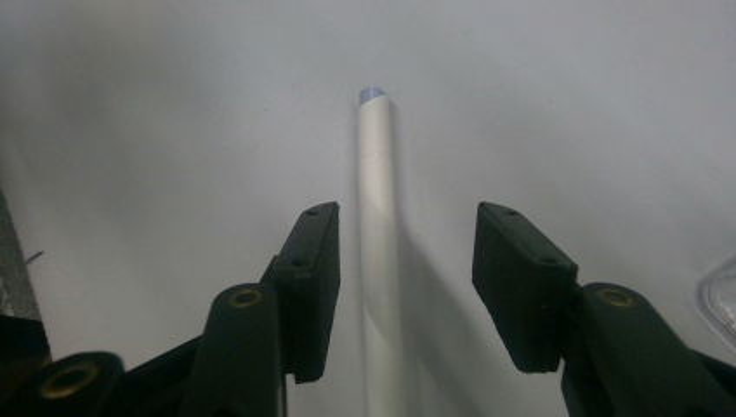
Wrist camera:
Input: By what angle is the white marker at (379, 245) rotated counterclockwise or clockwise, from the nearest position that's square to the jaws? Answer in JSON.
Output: {"direction": "CCW", "degrees": 2}
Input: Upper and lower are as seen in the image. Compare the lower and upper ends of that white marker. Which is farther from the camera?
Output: The upper end.
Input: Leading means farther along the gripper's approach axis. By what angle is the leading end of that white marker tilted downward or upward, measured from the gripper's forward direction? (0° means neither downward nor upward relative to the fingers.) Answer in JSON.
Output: {"direction": "up", "degrees": 55}
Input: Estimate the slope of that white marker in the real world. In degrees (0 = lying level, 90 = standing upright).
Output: 0°.
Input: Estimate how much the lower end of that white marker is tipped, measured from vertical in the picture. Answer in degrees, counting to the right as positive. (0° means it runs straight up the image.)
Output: 2
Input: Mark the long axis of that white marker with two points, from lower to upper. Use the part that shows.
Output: (385, 416) and (373, 87)
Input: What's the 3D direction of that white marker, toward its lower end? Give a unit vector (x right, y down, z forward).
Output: x=0.03, y=0.96, z=-0.28
